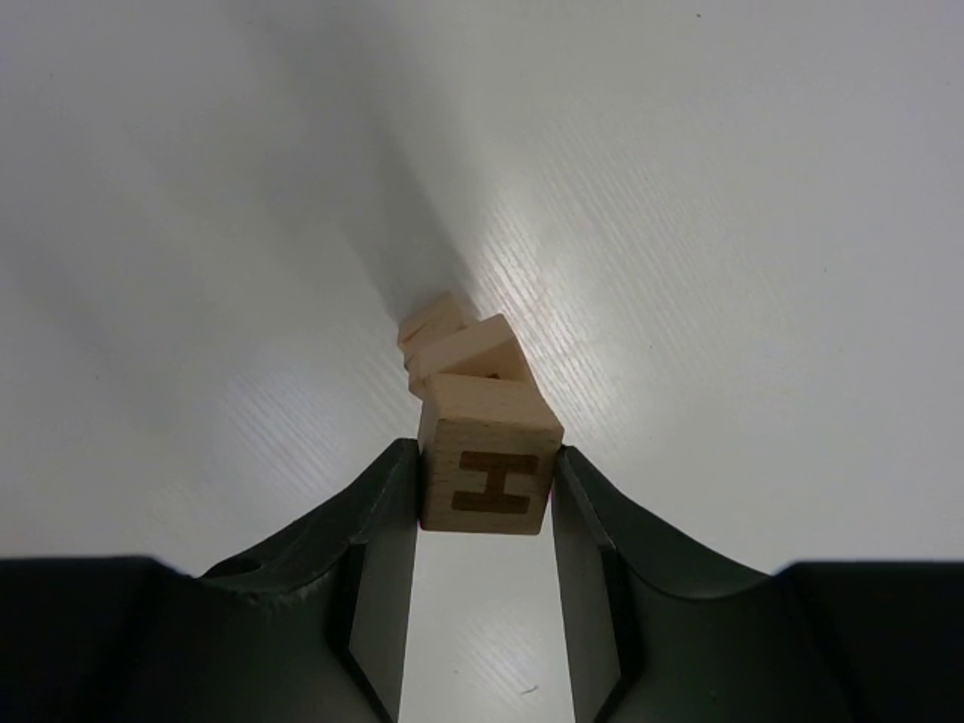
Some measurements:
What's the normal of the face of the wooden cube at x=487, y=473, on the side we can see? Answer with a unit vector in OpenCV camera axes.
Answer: [0.12, 0.38, -0.92]
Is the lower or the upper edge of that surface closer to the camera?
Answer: upper
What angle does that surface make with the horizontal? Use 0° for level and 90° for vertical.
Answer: 4 degrees
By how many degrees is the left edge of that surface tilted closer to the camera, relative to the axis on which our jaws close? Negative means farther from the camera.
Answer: 7
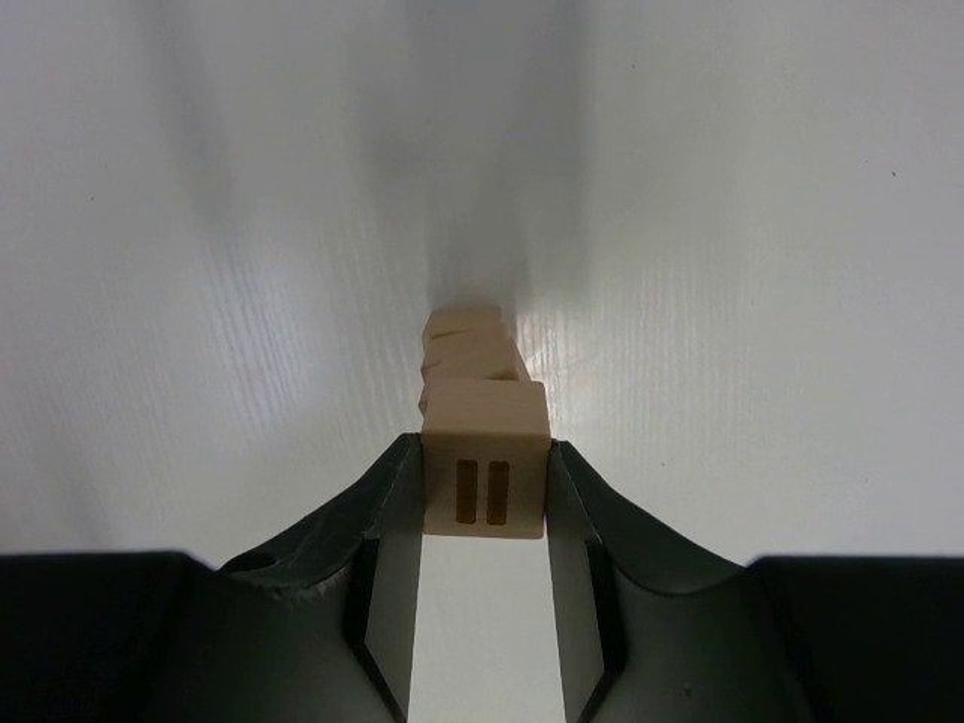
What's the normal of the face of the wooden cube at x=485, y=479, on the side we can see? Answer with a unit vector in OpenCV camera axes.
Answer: [-0.06, 0.35, -0.93]
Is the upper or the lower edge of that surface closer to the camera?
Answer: upper
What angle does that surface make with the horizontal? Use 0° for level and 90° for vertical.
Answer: 2 degrees
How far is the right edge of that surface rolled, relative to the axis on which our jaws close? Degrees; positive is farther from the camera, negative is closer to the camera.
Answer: -3
